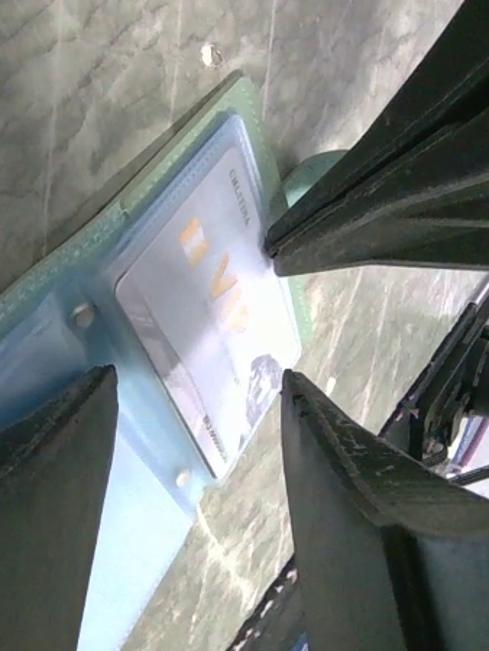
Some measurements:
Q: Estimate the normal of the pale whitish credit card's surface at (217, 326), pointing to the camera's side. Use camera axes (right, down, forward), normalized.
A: [0.81, 0.26, -0.53]
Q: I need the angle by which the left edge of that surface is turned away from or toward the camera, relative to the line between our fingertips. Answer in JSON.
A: {"direction": "toward", "degrees": 52}
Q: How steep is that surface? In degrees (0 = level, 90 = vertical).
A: 1°
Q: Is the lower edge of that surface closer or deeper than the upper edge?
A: deeper
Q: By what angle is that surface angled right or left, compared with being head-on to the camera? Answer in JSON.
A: {"direction": "right", "degrees": 54}
